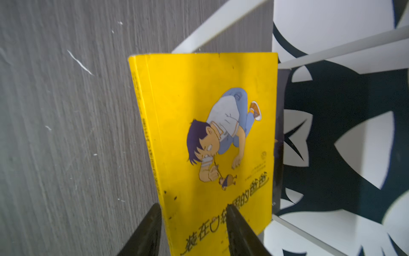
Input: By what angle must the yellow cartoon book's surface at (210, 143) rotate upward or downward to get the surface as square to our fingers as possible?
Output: Turn it 16 degrees down.
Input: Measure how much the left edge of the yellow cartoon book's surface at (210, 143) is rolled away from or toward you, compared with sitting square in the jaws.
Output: 30 degrees toward.
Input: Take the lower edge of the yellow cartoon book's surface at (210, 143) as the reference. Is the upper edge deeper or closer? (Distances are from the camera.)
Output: Closer.
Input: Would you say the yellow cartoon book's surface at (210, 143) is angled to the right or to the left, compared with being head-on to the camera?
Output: Right.
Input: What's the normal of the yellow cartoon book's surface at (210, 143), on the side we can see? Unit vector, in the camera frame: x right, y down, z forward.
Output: x=0.55, y=0.14, z=-0.82
